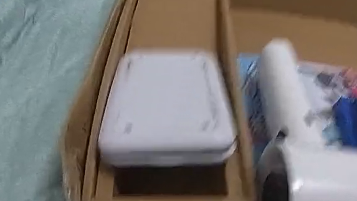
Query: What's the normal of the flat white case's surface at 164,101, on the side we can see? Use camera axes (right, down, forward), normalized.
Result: (-0.03, -0.86, -0.50)
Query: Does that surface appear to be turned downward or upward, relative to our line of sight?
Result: upward
